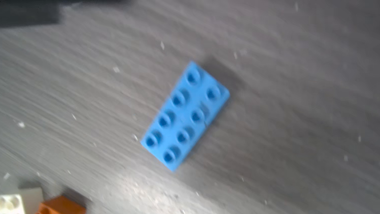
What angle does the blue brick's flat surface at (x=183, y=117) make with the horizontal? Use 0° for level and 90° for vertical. 2°.
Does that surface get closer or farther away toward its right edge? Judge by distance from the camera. Closer.
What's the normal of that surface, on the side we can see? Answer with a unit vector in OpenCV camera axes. [-0.19, -0.12, -0.97]
